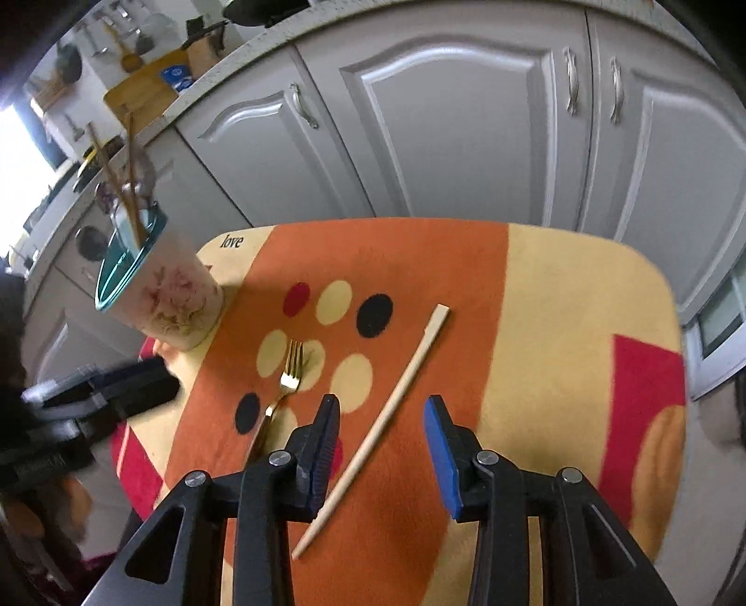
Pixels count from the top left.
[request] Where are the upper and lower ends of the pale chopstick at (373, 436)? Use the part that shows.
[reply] (446, 306) and (293, 559)
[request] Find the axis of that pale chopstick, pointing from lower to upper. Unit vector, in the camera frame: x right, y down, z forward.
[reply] x=0.51, y=-0.79, z=0.35
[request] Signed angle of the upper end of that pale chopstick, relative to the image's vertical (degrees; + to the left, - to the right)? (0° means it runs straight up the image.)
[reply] -31
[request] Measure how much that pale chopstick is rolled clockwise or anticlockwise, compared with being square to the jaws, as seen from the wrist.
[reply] clockwise by 35°
